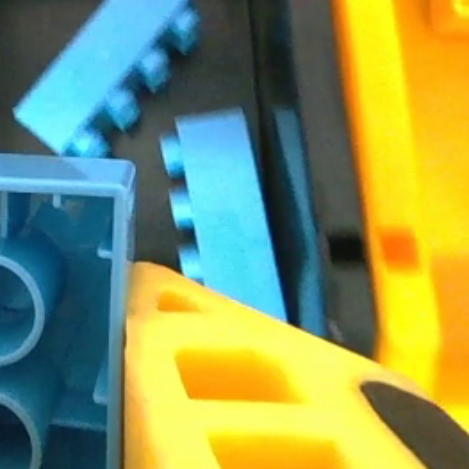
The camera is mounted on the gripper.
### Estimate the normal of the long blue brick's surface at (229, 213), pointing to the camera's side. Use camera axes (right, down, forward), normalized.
x=0.06, y=-0.01, z=-1.00

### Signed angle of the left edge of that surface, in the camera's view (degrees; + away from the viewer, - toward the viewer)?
-3

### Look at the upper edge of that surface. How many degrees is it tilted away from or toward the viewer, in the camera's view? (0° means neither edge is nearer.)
2° away from the viewer.

